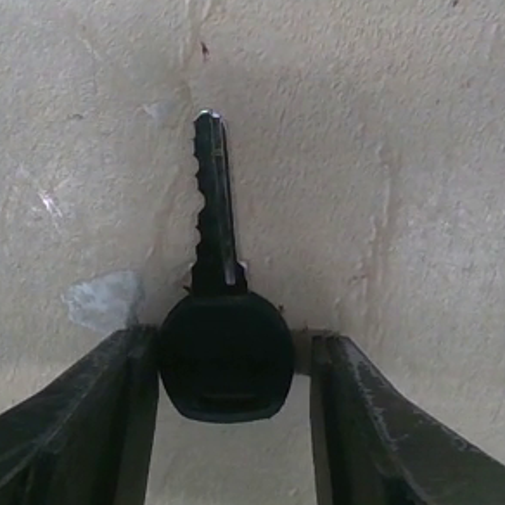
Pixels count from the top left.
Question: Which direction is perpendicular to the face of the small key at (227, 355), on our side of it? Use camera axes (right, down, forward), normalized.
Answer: x=-0.01, y=0.33, z=-0.94

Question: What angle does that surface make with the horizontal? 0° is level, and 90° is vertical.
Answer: 7 deg

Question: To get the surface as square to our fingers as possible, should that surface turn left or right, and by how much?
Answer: turn it 1 deg left

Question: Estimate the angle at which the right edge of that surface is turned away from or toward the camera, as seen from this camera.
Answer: 3 deg toward

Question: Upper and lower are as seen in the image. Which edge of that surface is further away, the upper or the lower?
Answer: lower

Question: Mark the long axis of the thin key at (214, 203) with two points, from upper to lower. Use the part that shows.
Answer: (209, 111) and (220, 294)

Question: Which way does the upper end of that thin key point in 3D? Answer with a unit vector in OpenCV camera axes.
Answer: x=-0.04, y=-0.93, z=-0.37

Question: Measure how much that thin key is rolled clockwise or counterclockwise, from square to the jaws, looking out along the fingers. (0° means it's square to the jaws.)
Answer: 3 deg counterclockwise

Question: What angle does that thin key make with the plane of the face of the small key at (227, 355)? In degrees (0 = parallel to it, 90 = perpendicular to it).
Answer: 3 deg

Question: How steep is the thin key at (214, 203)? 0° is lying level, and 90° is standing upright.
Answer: 4 deg

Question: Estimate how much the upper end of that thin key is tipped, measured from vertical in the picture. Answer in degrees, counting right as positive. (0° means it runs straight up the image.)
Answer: -4

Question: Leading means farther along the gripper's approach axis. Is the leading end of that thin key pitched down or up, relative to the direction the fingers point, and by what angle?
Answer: 61 deg up

